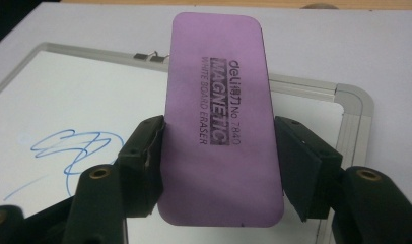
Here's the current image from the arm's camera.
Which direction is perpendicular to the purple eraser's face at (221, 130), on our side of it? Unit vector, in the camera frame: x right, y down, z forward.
[0.04, -0.33, -0.94]
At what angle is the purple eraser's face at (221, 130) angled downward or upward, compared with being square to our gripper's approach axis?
37° upward
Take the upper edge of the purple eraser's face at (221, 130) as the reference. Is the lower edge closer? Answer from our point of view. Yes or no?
Yes
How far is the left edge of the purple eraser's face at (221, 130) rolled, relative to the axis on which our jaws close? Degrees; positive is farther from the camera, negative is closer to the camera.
0
